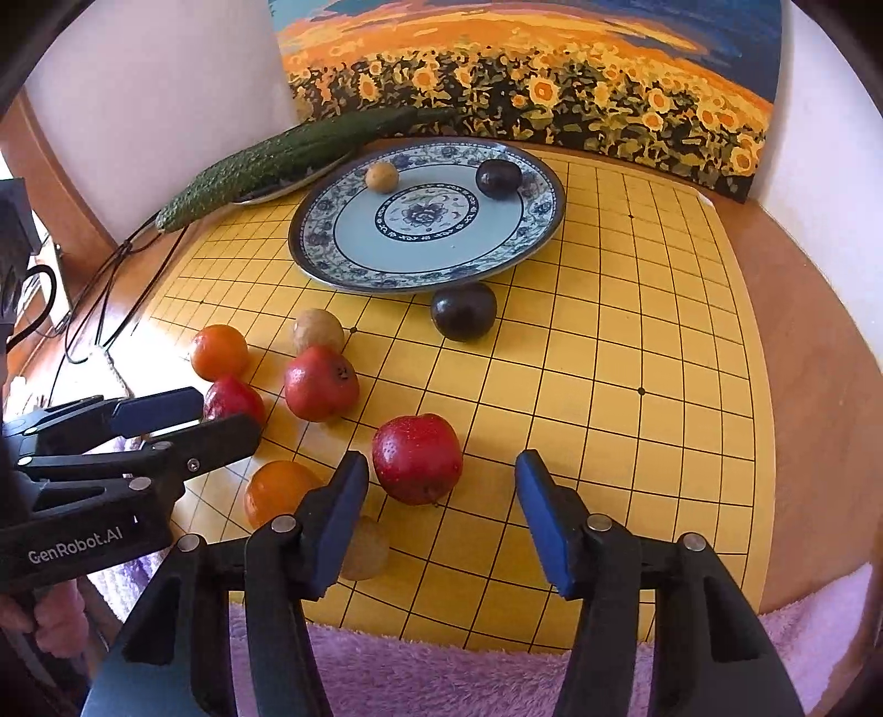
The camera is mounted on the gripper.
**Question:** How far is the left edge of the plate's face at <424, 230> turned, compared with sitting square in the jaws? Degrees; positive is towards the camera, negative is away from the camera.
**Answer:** -7

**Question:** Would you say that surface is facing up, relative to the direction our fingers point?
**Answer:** Yes

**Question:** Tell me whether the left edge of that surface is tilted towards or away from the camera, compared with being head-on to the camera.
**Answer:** Away from the camera

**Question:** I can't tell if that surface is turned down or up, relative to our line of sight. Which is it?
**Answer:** Up

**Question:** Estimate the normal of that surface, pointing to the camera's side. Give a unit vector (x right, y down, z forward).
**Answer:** [-0.13, -0.50, -0.86]

